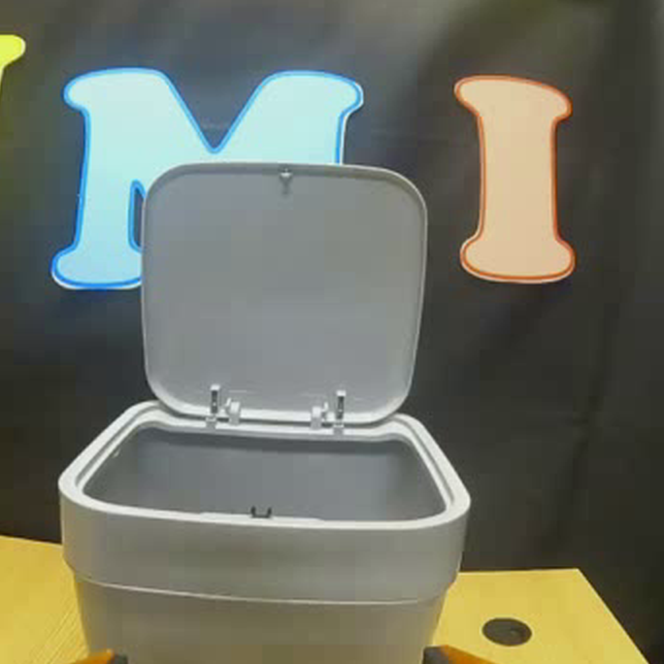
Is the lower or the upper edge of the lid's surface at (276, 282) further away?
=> lower
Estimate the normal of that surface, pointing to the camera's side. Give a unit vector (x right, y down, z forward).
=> [0.08, 0.25, -0.97]
